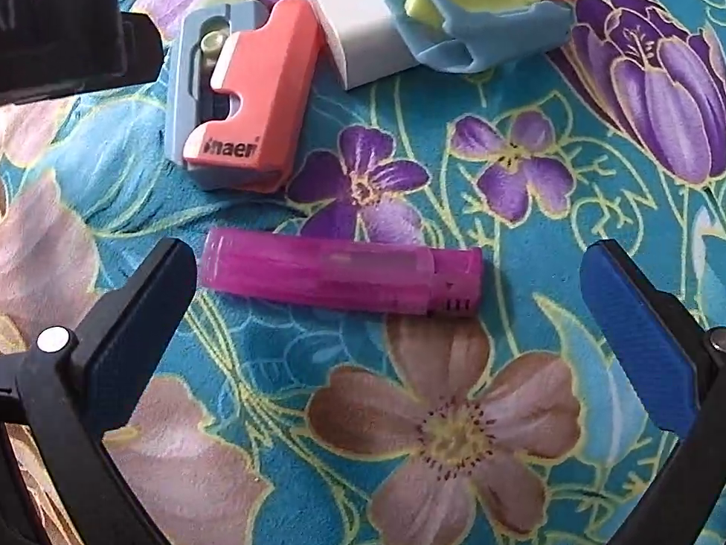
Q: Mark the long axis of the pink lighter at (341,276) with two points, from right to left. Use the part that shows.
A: (483,288) and (200,253)
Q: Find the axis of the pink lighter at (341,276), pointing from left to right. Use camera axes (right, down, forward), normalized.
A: [0.99, 0.11, -0.10]
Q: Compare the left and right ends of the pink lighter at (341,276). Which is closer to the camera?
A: right
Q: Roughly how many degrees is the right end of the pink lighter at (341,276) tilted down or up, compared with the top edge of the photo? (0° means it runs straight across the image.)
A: 7 degrees down
